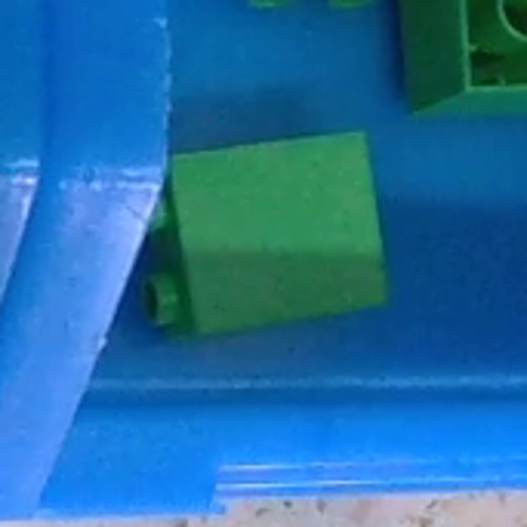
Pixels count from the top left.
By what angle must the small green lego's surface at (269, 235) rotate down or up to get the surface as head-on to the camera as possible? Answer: Turn it down by 4°.
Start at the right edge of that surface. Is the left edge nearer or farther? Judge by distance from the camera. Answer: Nearer.
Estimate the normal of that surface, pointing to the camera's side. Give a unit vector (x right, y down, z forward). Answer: (0.43, -0.04, -0.90)
